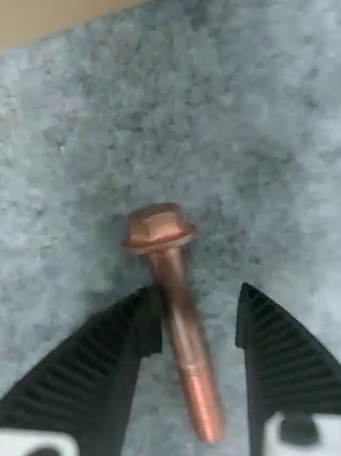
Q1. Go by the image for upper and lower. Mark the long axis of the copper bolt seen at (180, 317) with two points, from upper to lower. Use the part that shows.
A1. (152, 205) and (212, 443)

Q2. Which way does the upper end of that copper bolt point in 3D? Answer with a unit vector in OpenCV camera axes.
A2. (-0.23, -0.94, -0.26)

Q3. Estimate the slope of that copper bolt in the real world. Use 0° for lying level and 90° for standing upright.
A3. 6°

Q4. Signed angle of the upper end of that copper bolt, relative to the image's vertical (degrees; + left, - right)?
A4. 14

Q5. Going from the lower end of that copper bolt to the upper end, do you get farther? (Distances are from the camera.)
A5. no

